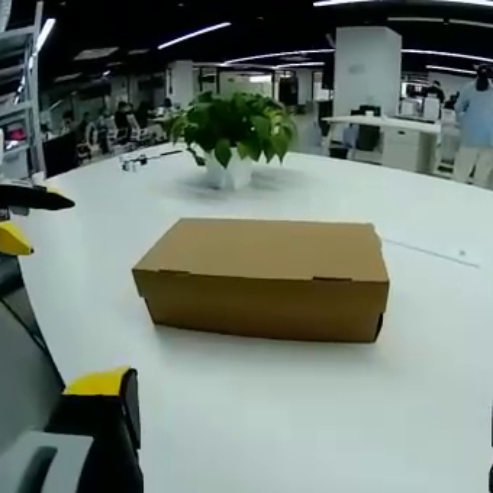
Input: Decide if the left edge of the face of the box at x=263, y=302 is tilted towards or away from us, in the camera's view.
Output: Away.
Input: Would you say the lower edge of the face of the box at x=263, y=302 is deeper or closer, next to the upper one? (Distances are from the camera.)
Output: Deeper.
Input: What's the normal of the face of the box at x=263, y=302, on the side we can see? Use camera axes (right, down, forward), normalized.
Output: [-0.24, 0.50, -0.83]
